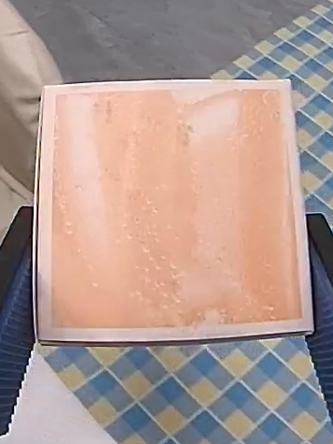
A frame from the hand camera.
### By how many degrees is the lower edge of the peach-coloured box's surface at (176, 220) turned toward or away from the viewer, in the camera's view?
10° toward the viewer

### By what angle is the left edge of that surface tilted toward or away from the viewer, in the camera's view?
1° toward the viewer

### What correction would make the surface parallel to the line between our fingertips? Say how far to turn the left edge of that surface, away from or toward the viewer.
0°

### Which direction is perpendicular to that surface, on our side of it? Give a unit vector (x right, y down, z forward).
[0.01, -0.17, -0.98]

